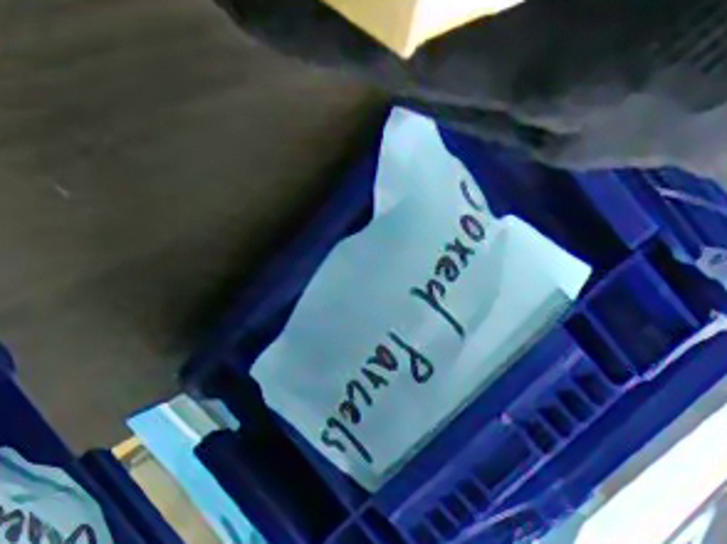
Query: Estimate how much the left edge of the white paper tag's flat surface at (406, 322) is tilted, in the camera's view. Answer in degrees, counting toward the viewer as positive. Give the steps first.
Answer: Normal (right, down, forward): [-0.38, 0.16, -0.91]
Result: -21
